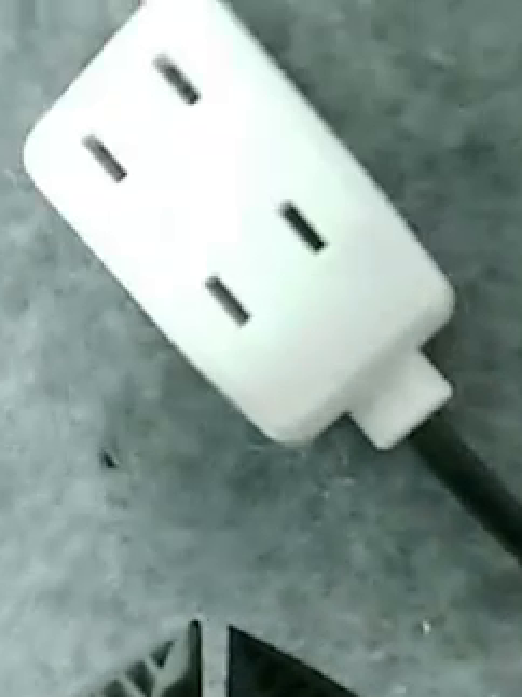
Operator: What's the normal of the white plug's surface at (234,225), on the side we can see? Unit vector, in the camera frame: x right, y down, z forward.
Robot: x=-0.16, y=0.00, z=-0.99
